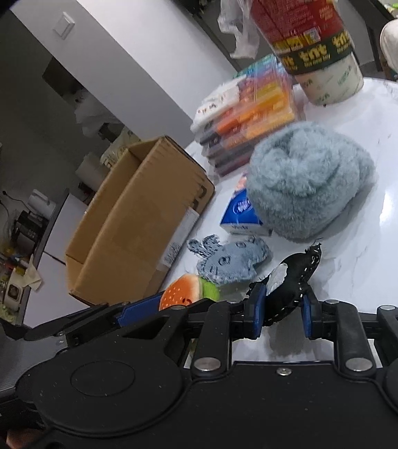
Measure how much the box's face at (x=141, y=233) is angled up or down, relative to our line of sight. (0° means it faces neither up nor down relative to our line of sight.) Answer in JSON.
{"direction": "down", "degrees": 7}
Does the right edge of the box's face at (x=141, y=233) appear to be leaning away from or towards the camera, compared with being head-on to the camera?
away
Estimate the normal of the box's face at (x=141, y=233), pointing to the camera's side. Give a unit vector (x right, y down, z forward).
[0.45, 0.10, -0.89]
